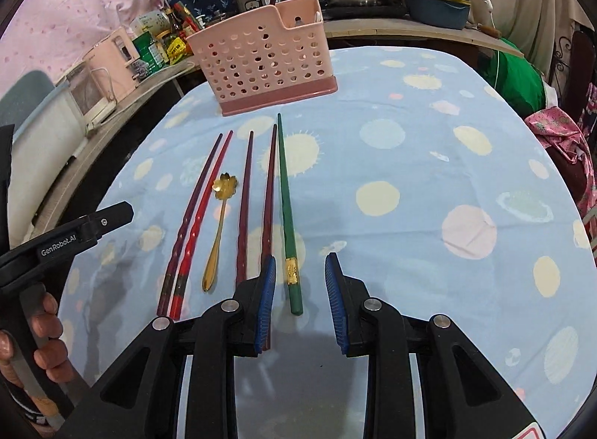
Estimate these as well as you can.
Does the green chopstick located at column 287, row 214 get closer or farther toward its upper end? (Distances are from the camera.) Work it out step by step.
Ends: upper column 279, row 113; lower column 297, row 316
Axis, lower to upper (right, down, forward): (-0.10, -0.81, 0.58)
Result: Farther.

